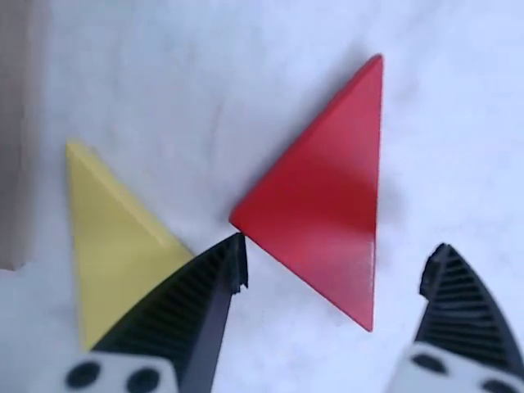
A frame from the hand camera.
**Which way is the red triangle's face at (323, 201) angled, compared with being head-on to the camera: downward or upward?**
Down

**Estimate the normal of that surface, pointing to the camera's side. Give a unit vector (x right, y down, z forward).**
x=-0.02, y=0.29, z=-0.96

